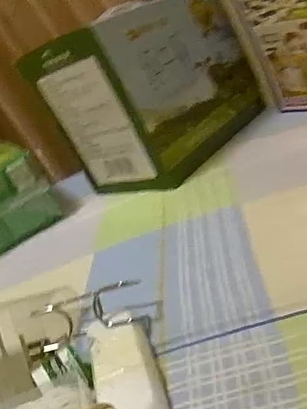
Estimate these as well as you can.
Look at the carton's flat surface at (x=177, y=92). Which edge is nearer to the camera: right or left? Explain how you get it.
Normal (right, down, forward): [0.75, -0.05, -0.66]
Result: left

